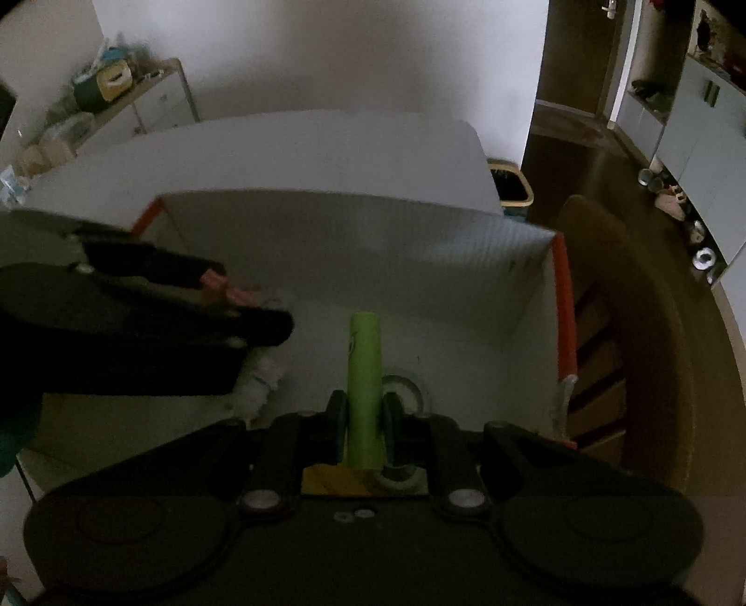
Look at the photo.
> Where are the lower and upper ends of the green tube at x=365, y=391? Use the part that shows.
x=365, y=469 and x=364, y=312
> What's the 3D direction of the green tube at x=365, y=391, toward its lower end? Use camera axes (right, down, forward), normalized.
x=0.02, y=0.77, z=-0.63
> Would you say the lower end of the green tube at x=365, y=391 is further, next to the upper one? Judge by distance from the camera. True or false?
false
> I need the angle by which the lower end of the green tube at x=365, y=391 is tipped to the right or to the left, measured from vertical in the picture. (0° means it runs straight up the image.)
0 deg
